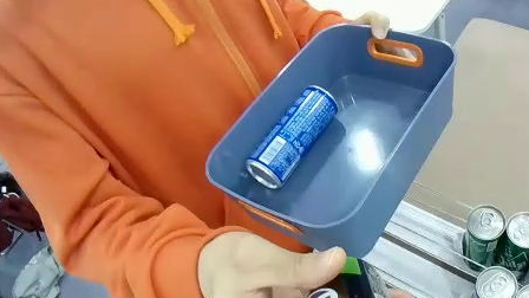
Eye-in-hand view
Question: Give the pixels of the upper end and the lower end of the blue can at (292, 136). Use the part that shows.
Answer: (326, 91) and (259, 182)

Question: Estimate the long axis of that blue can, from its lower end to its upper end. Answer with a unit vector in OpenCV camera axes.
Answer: [0.56, -0.76, 0.34]

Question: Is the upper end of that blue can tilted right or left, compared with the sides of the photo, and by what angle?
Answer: 36 degrees right

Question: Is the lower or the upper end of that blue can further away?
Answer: upper

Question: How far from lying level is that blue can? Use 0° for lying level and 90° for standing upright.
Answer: 0 degrees

